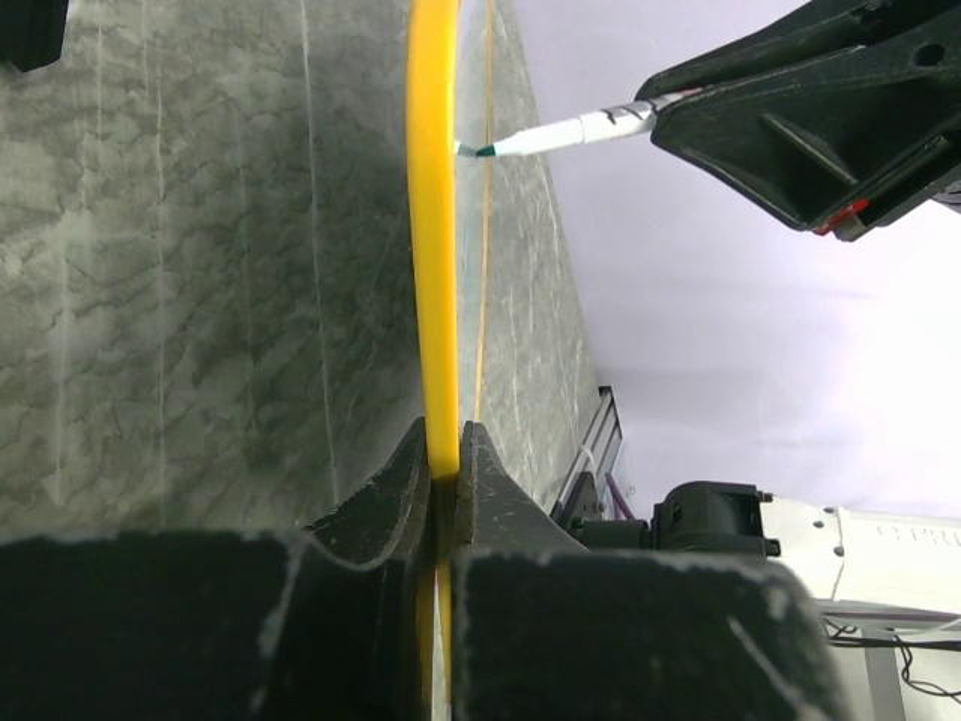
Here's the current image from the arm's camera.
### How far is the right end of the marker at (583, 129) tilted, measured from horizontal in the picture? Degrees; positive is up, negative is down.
14

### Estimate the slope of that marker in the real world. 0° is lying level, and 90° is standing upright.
67°

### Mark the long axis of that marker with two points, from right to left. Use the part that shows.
(698, 102) and (477, 155)

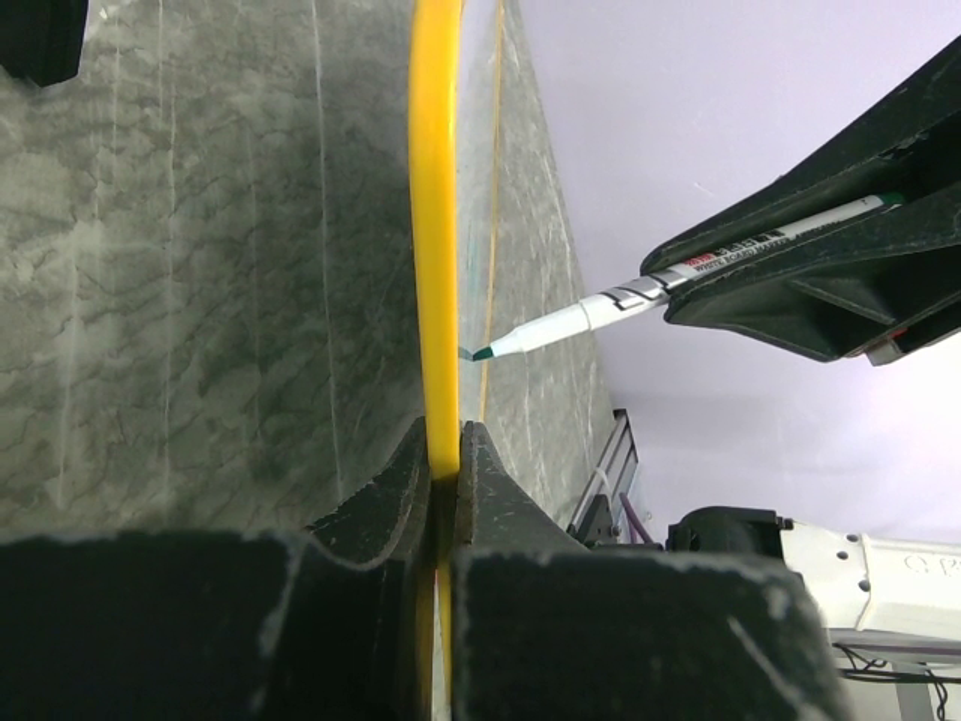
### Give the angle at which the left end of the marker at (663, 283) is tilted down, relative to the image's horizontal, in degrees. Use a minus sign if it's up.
22

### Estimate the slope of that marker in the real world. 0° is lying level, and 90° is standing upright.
64°

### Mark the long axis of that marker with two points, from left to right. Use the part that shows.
(474, 361) and (898, 187)

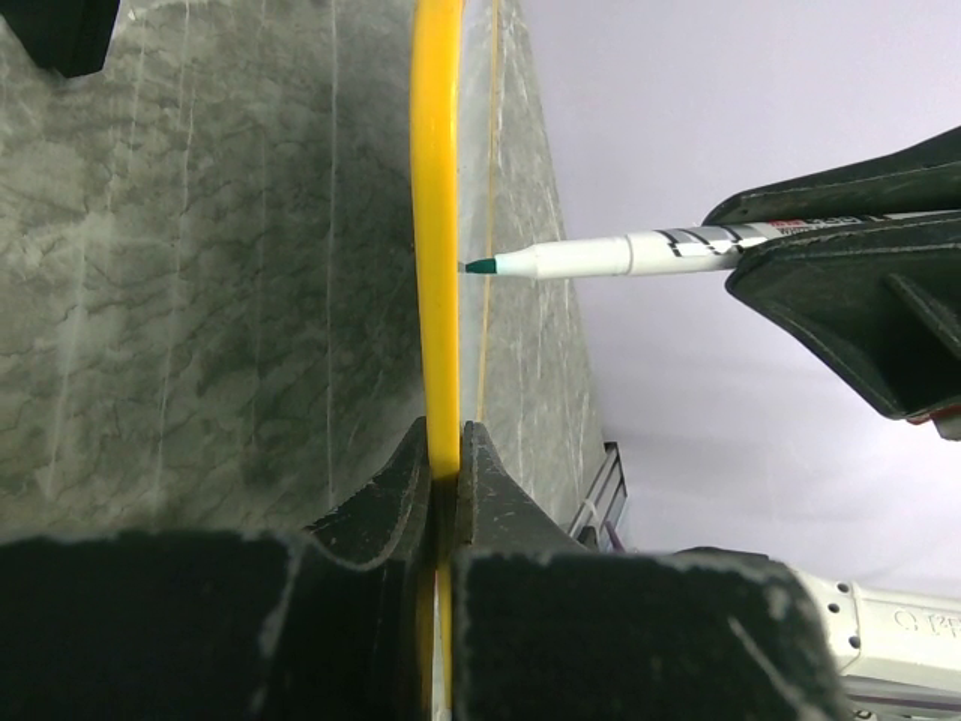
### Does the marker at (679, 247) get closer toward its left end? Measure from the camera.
Yes

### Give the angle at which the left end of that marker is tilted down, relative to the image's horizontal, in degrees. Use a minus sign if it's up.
8

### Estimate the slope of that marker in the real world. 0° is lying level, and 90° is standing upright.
62°

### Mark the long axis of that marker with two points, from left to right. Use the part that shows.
(465, 278) and (954, 207)

